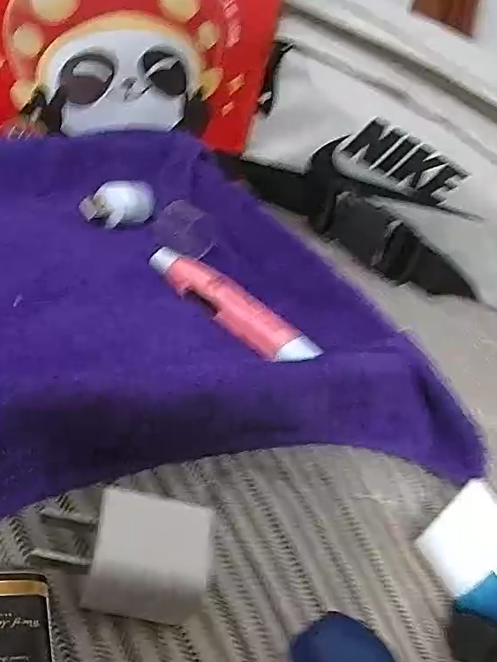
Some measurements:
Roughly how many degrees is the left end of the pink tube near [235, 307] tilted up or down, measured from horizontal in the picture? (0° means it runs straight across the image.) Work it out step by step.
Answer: Ends: left [154, 251]; right [311, 367]
Result: Up by 36°.
